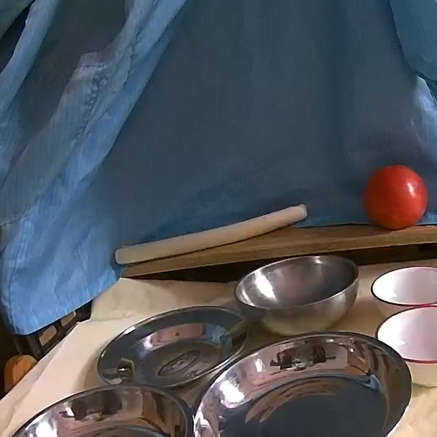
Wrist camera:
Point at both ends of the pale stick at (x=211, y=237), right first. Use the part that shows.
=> (x=308, y=215) and (x=116, y=262)
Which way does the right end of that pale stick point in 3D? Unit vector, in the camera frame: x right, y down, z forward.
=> x=0.97, y=-0.22, z=-0.11
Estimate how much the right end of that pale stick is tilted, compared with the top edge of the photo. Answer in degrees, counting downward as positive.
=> -14
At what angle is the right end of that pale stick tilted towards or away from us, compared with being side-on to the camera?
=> Towards by 8 degrees
